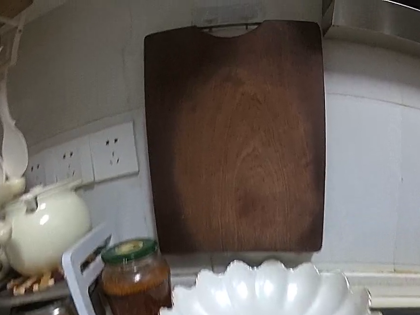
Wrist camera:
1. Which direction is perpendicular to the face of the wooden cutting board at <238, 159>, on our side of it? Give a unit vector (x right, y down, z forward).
(-0.16, 0.01, -0.99)
